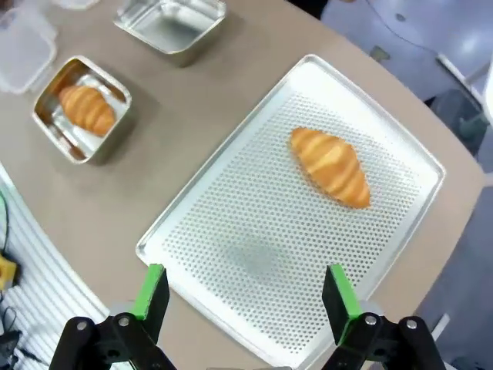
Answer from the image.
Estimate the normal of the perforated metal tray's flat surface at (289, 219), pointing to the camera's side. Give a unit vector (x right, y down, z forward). [-0.02, -0.16, -0.99]
